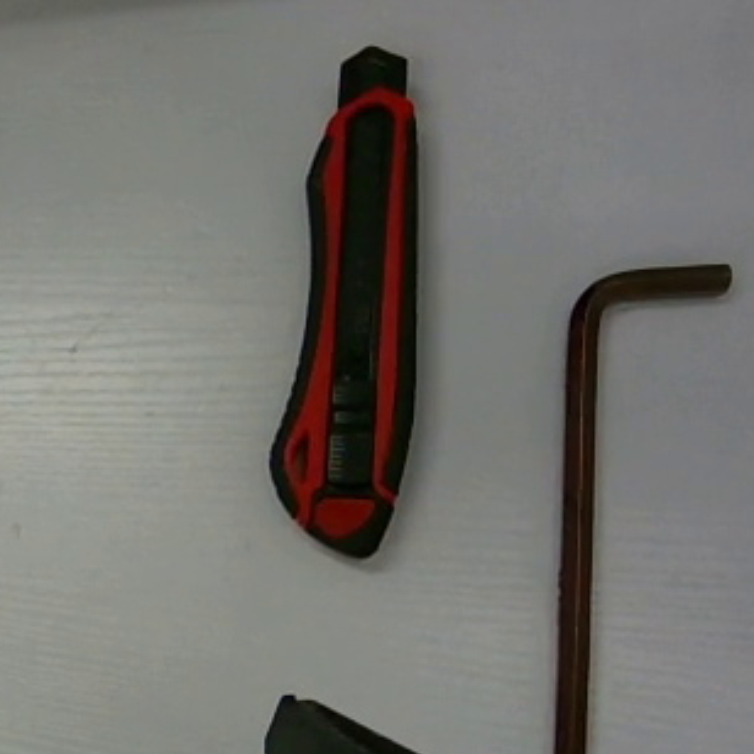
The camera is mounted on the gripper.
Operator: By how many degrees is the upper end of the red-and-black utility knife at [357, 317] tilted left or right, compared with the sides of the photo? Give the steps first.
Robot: Ends: upper [374, 47]; lower [341, 556]
Result: 4 deg right
